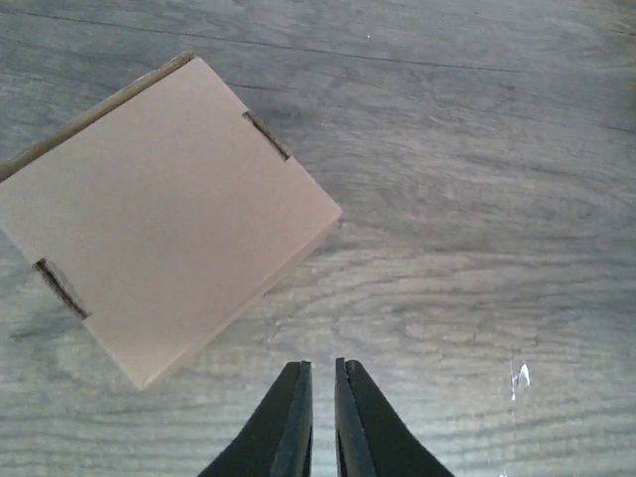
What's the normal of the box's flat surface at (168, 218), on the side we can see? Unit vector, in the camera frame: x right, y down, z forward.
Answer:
x=0.17, y=-0.20, z=-0.97
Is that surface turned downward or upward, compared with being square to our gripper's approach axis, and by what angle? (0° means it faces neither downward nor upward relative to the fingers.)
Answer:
36 degrees up
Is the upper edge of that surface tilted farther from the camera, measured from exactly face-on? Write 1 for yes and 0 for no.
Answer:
1
